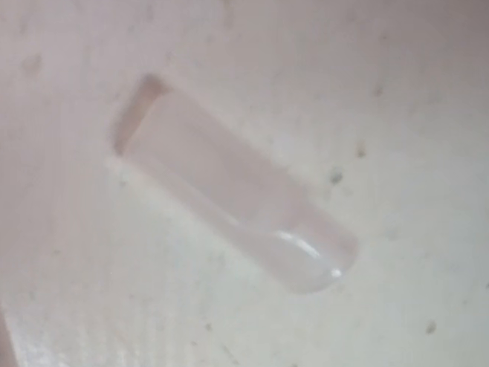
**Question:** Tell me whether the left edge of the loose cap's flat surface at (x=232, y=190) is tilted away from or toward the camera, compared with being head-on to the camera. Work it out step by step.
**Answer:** Normal (right, down, forward): [0.69, 0.11, -0.72]
Result: Toward the camera.

